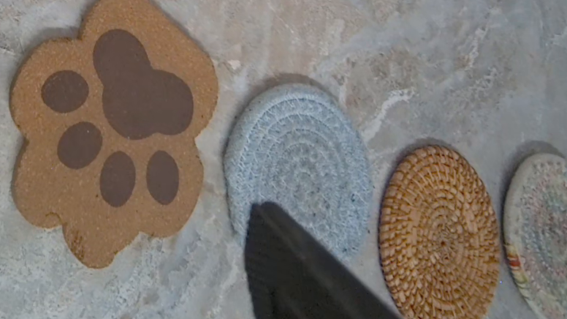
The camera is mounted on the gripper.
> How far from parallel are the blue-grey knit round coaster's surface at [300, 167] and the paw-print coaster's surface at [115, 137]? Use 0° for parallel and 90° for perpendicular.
1 deg.
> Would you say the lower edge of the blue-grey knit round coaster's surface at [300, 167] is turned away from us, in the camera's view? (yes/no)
Yes.
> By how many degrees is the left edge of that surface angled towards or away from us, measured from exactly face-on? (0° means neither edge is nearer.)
Towards us by 44 deg.
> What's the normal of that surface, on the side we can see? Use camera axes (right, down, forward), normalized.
(0.67, 0.15, -0.73)
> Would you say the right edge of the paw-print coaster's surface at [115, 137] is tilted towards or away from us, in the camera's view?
Away from us.
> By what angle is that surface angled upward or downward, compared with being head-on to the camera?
Downward by 11 deg.
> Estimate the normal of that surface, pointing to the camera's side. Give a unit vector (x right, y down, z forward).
(0.67, 0.16, -0.73)
